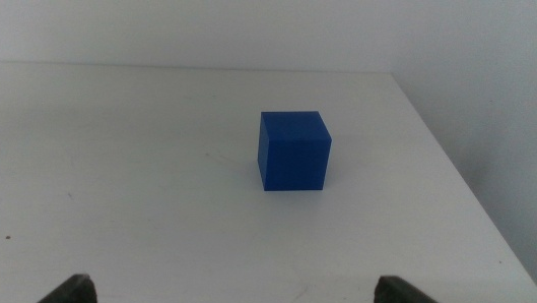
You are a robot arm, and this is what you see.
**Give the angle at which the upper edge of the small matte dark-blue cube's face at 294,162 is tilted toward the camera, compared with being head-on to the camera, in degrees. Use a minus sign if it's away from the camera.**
33

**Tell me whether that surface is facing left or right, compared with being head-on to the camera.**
right

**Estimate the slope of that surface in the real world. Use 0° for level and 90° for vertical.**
90 degrees

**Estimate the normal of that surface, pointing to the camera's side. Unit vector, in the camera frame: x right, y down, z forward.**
x=0.10, y=0.53, z=-0.84

